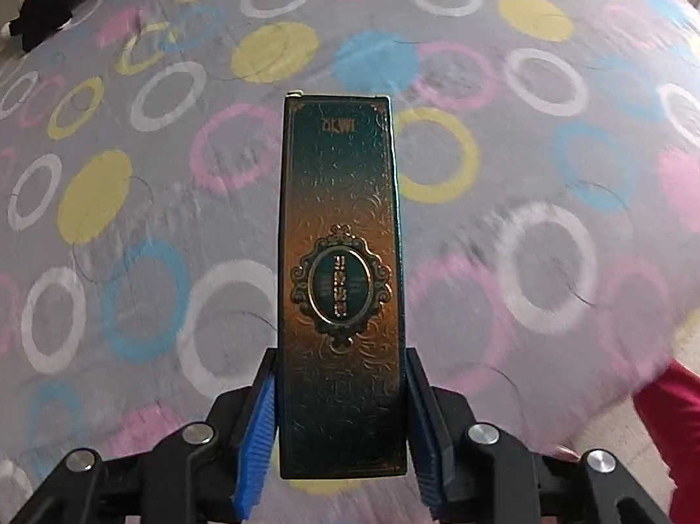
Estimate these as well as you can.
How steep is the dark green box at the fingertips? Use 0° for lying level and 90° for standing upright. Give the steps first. Ends: upper column 334, row 91; lower column 345, row 478
Axis, lower to upper (right, down, forward): x=-0.03, y=-0.98, z=0.22
Up: x=-0.07, y=-0.34, z=-0.94
Result: 7 degrees
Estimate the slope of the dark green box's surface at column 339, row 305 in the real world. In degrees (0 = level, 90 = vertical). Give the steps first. Normal (right, down, forward): x=0.04, y=-0.22, z=-0.97
Up: x=-0.07, y=-0.34, z=-0.94
Result: 10 degrees
